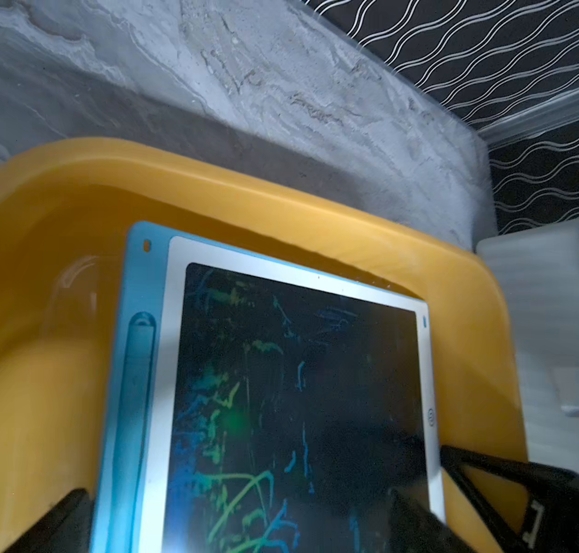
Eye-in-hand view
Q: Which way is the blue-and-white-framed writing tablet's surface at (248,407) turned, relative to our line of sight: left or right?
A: Right
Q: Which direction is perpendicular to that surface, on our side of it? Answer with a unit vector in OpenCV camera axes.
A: (0.67, -0.10, -0.74)
